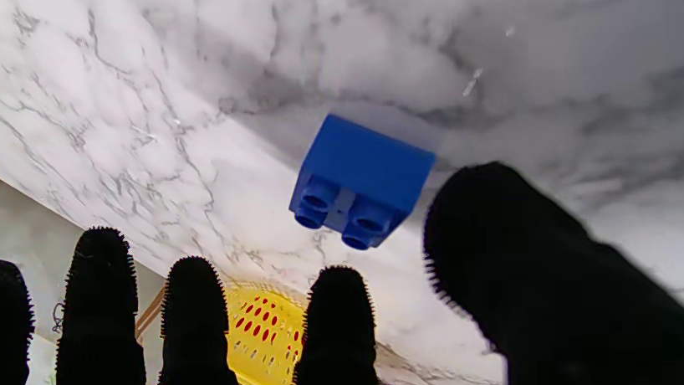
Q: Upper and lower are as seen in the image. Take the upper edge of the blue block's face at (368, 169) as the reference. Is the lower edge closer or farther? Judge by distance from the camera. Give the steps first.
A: Normal (right, down, forward): (0.19, -0.33, -0.92)
Result: Closer.
